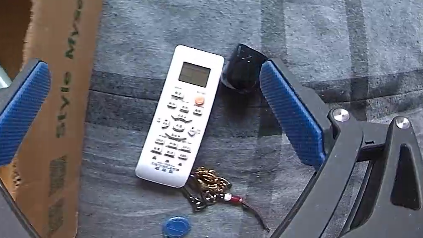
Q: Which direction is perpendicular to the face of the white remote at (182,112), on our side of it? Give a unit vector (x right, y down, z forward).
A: [0.18, 0.05, -0.98]
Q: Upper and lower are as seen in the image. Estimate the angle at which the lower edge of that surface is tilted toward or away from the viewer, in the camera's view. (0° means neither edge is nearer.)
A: 2° away.
